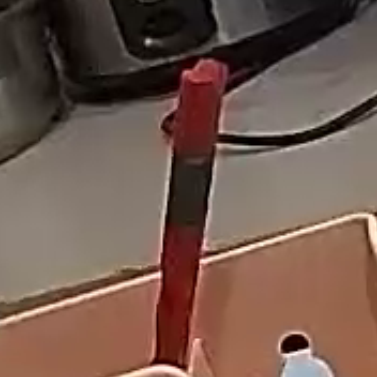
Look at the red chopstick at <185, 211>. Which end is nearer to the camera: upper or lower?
upper

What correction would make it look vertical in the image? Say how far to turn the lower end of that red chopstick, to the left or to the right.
turn it right by 6 deg

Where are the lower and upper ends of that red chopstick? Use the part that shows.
<169, 366> and <204, 57>

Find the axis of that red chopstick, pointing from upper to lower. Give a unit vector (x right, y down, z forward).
x=-0.10, y=0.89, z=0.44

